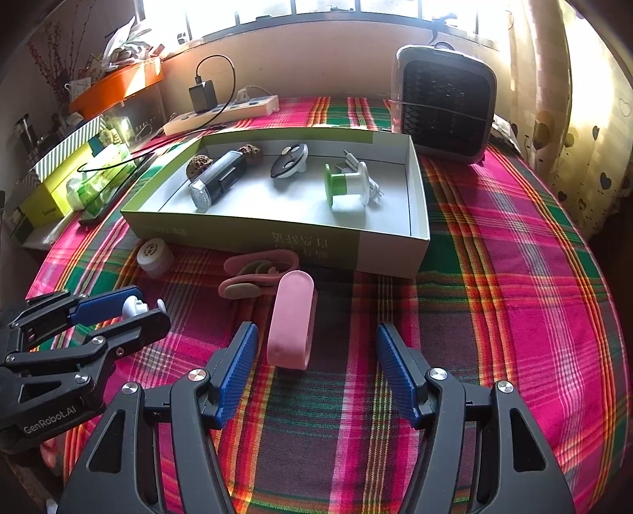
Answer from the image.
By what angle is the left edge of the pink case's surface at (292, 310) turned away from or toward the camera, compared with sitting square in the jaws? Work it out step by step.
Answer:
Normal (right, down, forward): x=-0.06, y=-0.55, z=-0.83
Line between the fingertips: x=1.00, y=0.00, z=0.01
Result: away by 4 degrees
